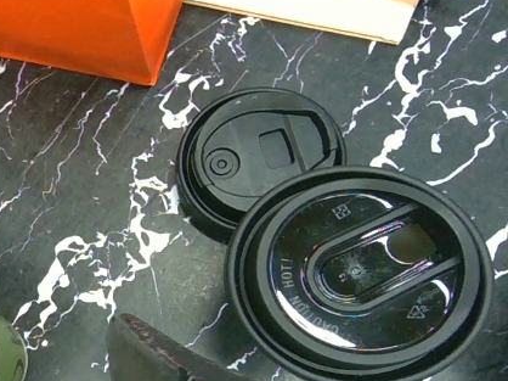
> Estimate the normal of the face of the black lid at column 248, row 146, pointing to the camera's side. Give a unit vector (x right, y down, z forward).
x=0.14, y=-0.28, z=-0.95
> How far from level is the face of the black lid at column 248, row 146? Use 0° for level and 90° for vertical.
3°
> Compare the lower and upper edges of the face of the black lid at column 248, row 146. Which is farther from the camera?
the upper edge
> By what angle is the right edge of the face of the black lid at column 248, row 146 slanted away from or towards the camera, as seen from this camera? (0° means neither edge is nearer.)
away from the camera by 8°
